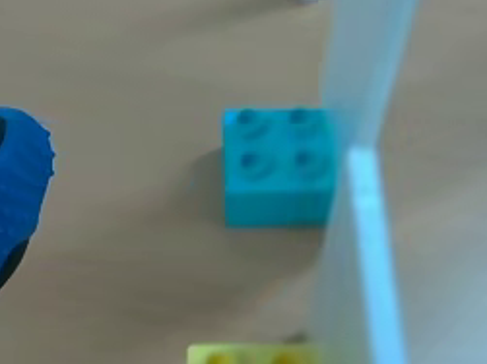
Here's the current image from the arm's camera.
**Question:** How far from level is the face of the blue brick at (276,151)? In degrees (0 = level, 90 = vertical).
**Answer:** 6°.

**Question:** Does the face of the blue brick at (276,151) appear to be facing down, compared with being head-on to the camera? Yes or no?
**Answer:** No.

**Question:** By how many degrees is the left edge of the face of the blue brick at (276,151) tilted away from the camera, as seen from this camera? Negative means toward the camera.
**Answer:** -5

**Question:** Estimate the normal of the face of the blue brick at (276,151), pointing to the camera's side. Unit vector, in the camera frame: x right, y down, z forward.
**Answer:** x=0.04, y=-0.49, z=-0.87

